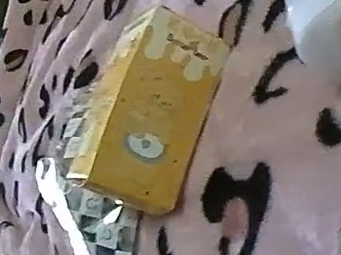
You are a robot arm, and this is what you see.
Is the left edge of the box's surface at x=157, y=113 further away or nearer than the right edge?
nearer
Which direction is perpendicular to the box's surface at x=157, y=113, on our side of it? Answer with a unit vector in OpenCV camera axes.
x=0.36, y=-0.05, z=-0.93
